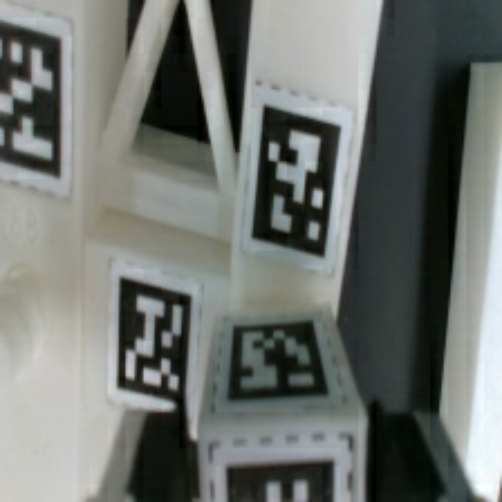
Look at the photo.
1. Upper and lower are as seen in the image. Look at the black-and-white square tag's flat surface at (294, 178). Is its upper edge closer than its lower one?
Yep.
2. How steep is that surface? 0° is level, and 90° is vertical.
1 deg.
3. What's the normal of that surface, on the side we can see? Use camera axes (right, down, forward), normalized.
x=-0.04, y=0.32, z=-0.95
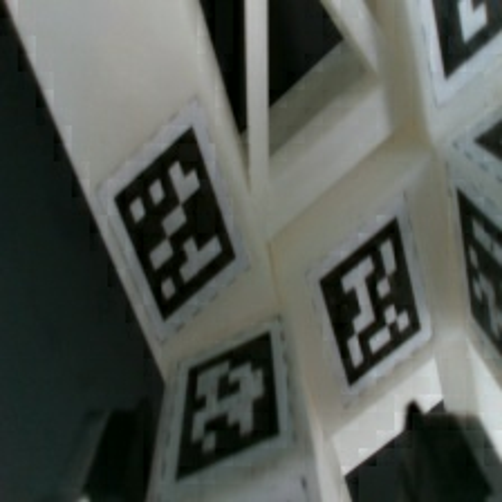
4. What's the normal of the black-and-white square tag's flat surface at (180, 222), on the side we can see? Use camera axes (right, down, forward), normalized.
x=0.06, y=0.39, z=-0.92
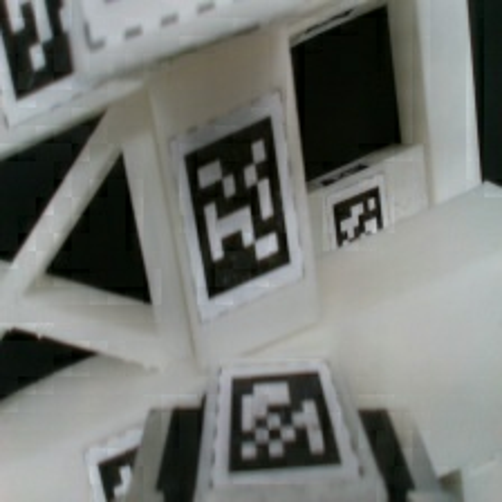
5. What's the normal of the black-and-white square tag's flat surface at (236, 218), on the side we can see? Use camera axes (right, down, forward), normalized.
x=0.01, y=0.23, z=-0.97
